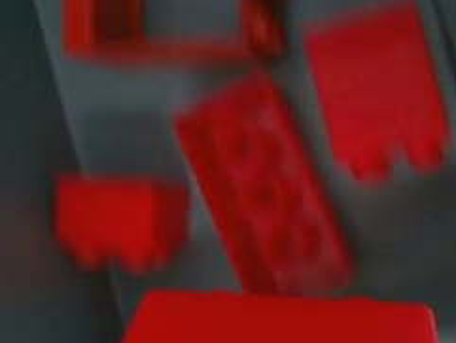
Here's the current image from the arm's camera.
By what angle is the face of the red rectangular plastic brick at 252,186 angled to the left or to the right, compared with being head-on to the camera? To the left by 17 degrees.
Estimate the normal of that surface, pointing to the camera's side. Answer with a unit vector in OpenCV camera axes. x=-0.32, y=0.05, z=-0.95
